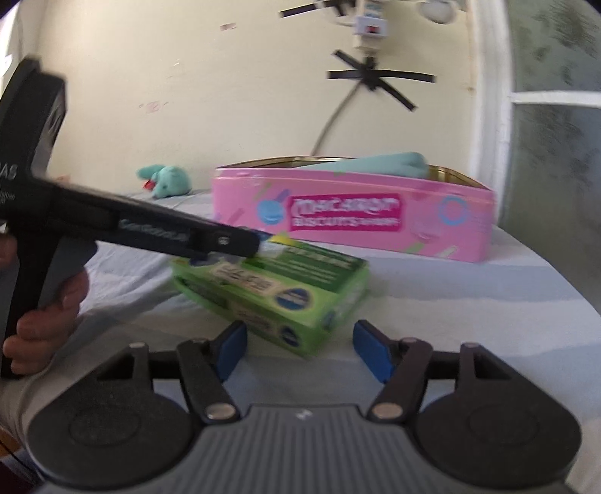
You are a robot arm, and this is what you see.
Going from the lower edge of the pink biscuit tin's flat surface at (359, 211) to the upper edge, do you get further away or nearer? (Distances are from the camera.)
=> nearer
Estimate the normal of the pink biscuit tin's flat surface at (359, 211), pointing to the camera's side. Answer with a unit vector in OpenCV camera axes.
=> x=-0.32, y=0.34, z=-0.88
